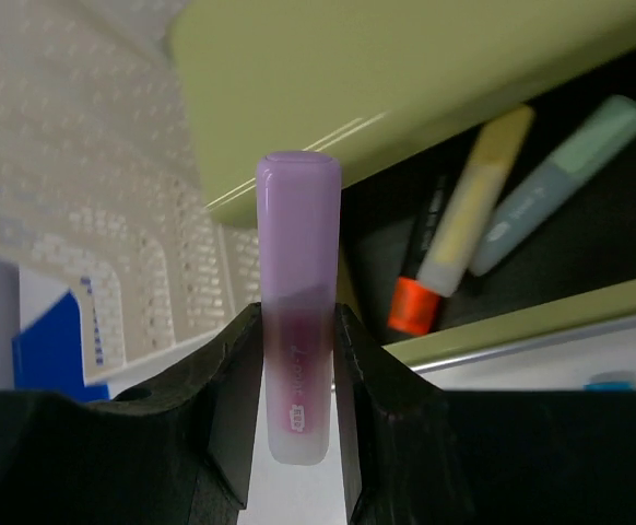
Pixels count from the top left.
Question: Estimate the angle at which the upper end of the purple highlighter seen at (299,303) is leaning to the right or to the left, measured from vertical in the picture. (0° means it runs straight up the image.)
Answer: 0°

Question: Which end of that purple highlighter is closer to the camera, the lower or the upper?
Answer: upper

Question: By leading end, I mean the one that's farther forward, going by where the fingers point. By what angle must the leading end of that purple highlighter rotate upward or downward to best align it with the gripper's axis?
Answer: turn it 63° down

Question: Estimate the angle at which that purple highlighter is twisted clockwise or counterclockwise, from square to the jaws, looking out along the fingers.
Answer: 1° CW

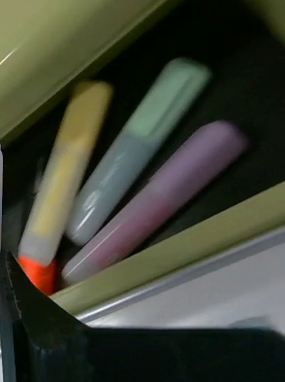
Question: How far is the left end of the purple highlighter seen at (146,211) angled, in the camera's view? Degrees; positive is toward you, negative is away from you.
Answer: -5

